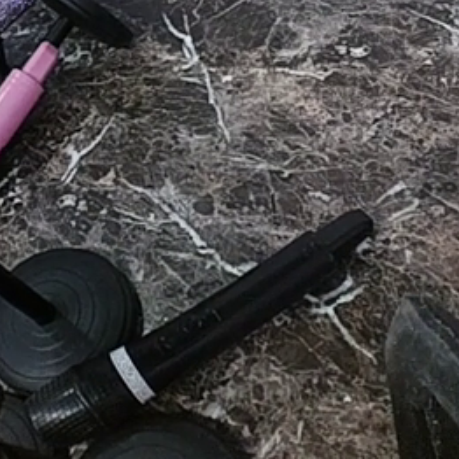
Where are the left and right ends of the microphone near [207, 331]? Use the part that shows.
[35, 428] and [369, 217]
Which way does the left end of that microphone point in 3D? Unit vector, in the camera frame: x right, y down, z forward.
(-0.82, 0.54, -0.20)
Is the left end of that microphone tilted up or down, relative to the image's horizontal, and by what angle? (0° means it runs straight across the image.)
32 degrees down
